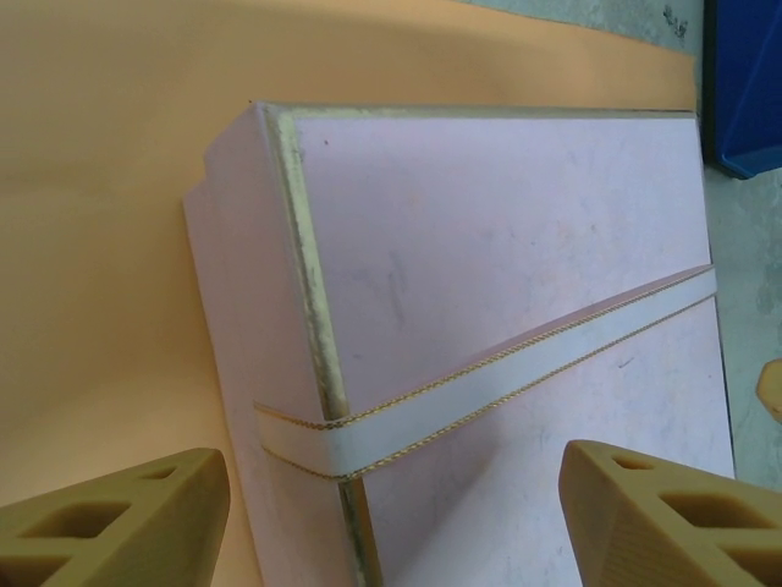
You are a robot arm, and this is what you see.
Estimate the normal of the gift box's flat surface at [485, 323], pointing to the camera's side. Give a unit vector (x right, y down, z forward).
[0.58, -0.01, -0.82]

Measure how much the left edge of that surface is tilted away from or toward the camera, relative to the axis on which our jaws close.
Toward the camera by 35°

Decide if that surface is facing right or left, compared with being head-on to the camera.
Right

